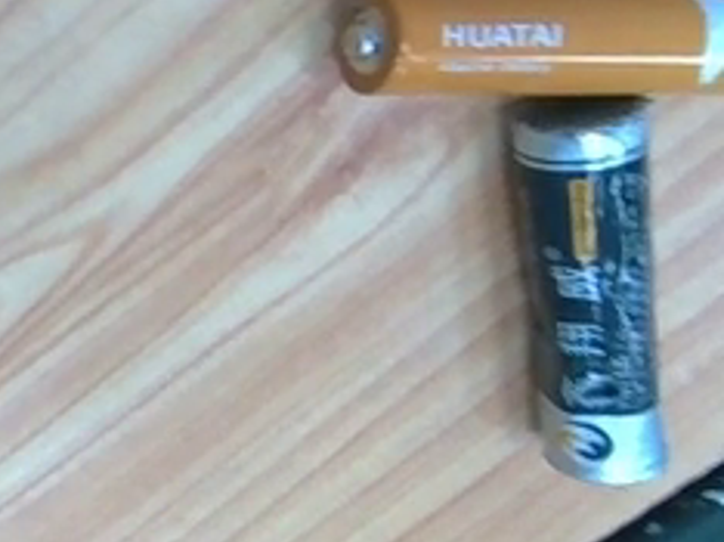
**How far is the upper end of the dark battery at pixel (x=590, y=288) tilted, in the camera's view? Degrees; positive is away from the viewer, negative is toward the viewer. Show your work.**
Ends: upper (x=580, y=97); lower (x=599, y=482)
Axis, lower to upper (right, down, forward): [-0.08, -0.86, -0.51]
Result: -32

